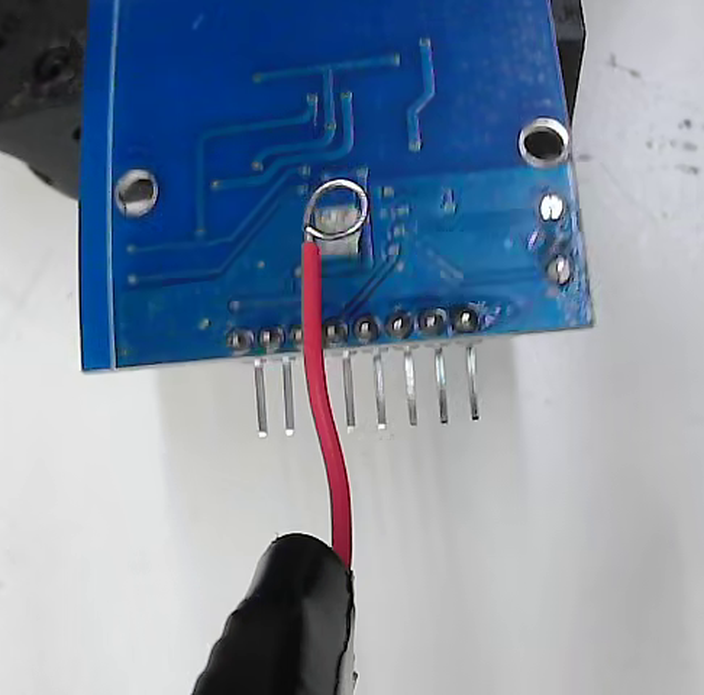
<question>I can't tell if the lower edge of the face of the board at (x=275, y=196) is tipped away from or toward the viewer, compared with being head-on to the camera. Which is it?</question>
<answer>Toward.</answer>
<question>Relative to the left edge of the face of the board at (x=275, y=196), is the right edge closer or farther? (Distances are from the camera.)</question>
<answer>Closer.</answer>
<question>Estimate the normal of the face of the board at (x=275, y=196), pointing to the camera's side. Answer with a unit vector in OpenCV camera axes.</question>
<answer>x=-0.16, y=-0.11, z=-0.98</answer>
